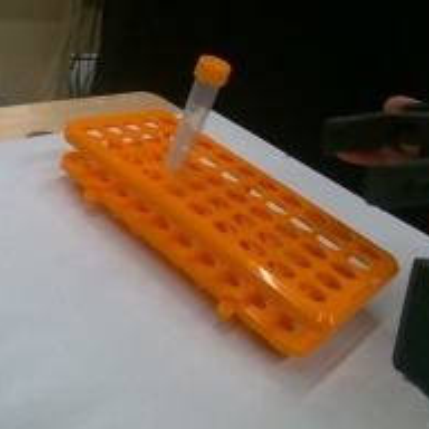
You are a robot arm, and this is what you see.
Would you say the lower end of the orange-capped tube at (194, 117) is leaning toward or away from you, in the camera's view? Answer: Away
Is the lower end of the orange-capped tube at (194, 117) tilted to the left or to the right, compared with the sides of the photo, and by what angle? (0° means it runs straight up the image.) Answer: Left by 22°
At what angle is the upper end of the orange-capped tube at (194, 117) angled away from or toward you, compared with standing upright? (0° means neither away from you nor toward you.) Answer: Toward by 3°
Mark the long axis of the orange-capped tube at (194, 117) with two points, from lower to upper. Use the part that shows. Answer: (171, 173) and (217, 57)
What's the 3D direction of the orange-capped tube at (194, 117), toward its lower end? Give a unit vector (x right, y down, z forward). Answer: [-0.37, 0.77, 0.52]
